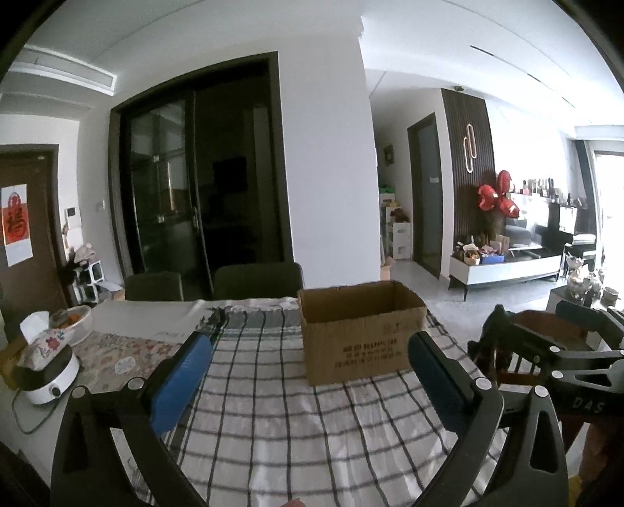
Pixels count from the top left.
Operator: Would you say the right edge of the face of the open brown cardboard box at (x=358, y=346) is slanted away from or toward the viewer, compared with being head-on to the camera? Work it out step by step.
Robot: Normal (right, down, forward): [0.10, 0.27, -0.96]
Result: away from the viewer
